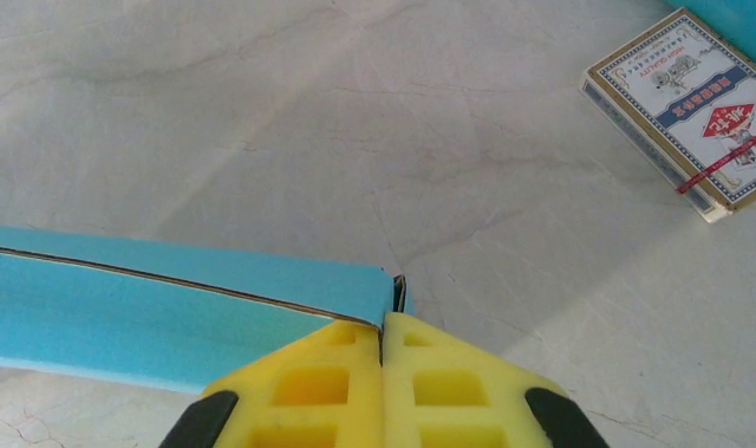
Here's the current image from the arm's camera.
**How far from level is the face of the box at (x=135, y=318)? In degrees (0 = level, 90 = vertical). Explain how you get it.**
Normal (right, down, forward): [-0.19, 0.09, -0.98]
Up: [-0.21, -0.23, -0.95]
Result: 18°

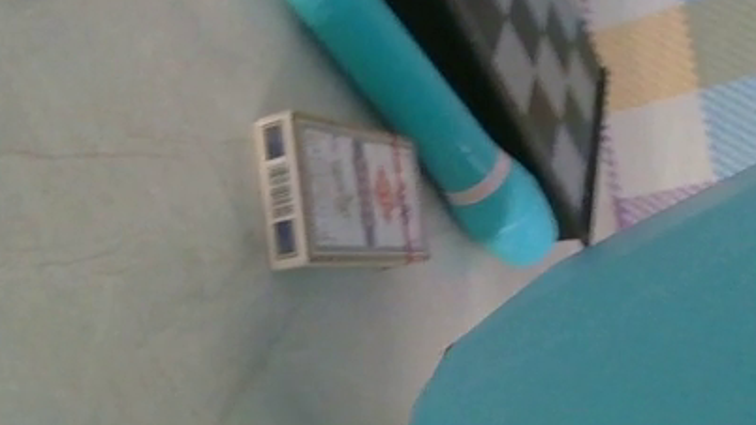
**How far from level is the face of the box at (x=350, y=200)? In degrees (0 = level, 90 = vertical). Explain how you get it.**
Normal (right, down, forward): [0.81, -0.20, -0.55]
Up: [0.81, -0.19, -0.55]
Result: 1°

